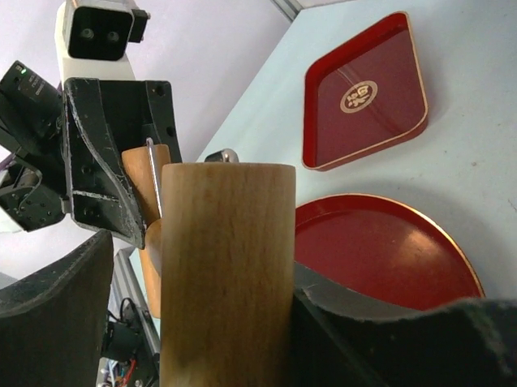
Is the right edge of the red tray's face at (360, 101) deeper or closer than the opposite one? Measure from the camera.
closer
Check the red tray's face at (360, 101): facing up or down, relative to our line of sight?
up
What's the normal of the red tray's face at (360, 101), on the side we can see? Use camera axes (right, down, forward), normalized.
[-0.65, -0.47, -0.59]
